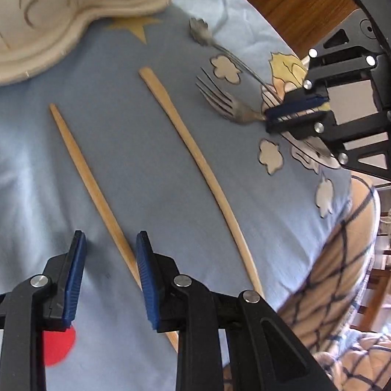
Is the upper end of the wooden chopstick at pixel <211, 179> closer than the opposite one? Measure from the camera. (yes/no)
yes
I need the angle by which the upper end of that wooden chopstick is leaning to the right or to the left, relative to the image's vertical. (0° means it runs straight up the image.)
27 degrees to the left
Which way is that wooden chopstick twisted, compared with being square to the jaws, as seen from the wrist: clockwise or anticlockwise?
anticlockwise
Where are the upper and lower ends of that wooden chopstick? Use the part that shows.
<141, 68> and <261, 299>
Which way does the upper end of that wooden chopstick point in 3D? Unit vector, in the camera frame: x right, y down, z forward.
[-0.47, -0.87, -0.14]
